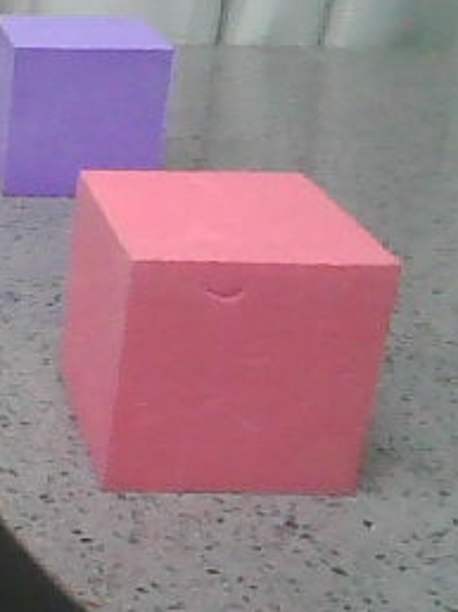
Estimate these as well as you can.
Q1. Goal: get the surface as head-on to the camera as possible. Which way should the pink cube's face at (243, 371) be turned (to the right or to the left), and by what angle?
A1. Turn it left by 18°.

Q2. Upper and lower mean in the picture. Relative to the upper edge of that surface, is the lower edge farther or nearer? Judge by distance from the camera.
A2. Farther.

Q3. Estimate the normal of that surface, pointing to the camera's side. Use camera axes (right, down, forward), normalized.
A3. (0.27, 0.44, -0.86)

